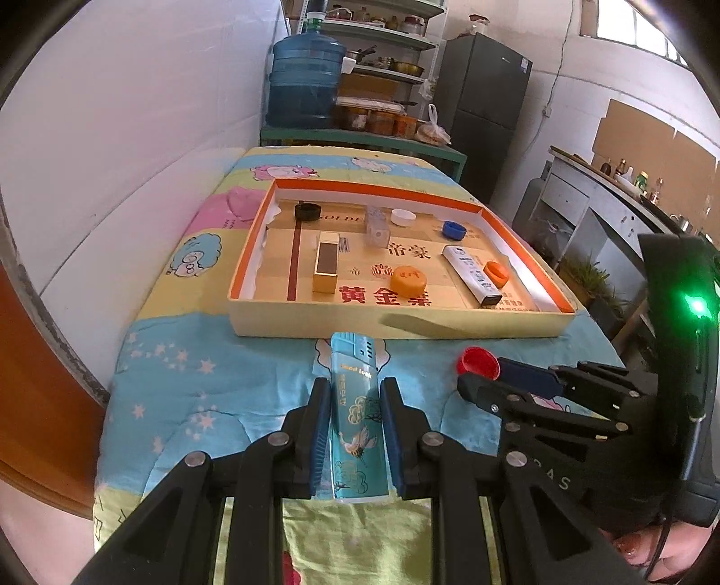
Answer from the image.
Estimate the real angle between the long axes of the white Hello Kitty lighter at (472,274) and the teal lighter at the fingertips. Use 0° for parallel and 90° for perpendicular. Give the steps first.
Ends: upper (448,243); lower (495,305)
Axis, lower to upper (right, down, forward): [-0.27, -0.70, 0.66]
Other ends: upper (353,332); lower (359,498)
Other axis, lower to upper: [-0.04, -0.72, 0.69]
Result: 13 degrees
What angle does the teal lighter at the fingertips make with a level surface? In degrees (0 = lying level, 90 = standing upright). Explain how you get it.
Ends: upper (353,332); lower (359,498)
Axis, lower to upper (right, down, forward): [-0.04, -0.72, 0.69]
Up: [0.16, -0.75, -0.64]
Result: 6 degrees
